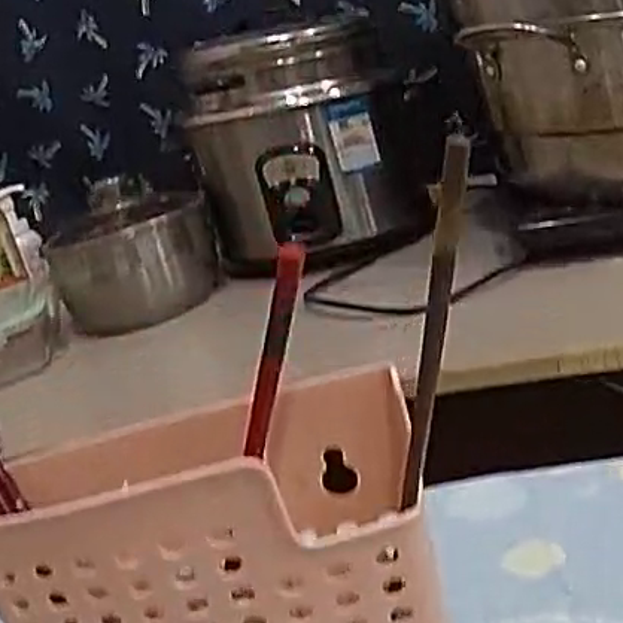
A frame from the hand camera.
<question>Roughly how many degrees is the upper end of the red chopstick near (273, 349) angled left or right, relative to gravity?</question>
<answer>right by 26°</answer>
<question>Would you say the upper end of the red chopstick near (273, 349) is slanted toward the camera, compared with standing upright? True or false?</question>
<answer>true</answer>
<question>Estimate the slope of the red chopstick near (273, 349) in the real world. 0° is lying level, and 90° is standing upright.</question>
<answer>63°</answer>
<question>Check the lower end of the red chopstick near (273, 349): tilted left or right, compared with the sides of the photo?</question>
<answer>left</answer>
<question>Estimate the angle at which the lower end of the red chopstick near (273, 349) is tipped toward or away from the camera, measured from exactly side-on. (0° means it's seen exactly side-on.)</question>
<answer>away by 24°</answer>
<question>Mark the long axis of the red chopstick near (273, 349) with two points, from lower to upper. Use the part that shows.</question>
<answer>(252, 457) and (295, 241)</answer>
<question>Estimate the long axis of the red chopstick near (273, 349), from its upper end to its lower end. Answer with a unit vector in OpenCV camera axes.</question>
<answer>(-0.20, 0.91, 0.36)</answer>
